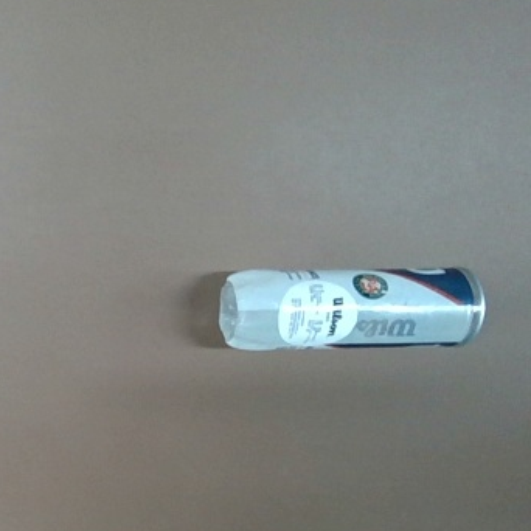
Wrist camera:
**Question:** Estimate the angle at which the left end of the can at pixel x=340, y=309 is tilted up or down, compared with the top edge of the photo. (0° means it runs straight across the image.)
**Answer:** down by 3 deg

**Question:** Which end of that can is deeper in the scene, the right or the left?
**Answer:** right

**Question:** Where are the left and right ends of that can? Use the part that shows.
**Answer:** x=219, y=314 and x=485, y=302

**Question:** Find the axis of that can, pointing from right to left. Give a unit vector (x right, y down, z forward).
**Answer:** x=-0.94, y=0.02, z=-0.33

